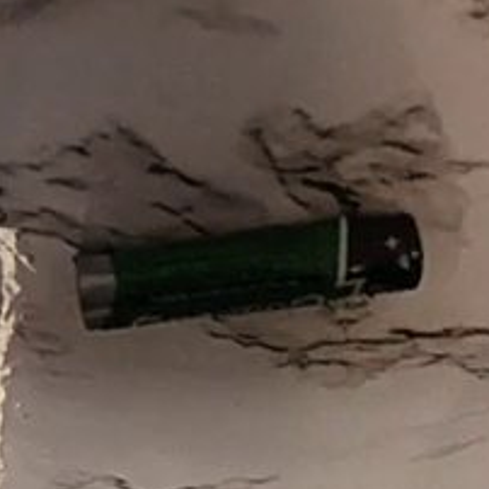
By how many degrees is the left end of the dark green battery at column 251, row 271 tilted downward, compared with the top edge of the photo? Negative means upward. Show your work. Ends: left column 77, row 290; right column 425, row 246
Result: 7
